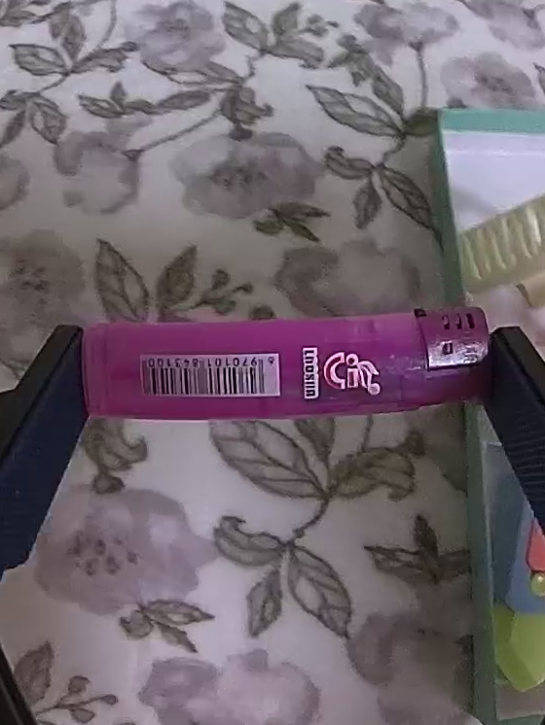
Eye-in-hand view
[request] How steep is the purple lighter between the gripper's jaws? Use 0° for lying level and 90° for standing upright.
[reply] 1 deg
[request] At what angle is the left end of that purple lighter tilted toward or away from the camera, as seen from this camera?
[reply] 1 deg toward
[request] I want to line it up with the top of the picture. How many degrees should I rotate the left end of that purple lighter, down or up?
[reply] turn it 5 deg up
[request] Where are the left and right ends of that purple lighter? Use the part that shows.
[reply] (82, 379) and (488, 347)
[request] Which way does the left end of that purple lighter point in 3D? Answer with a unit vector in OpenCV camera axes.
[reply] x=-1.00, y=0.08, z=0.01
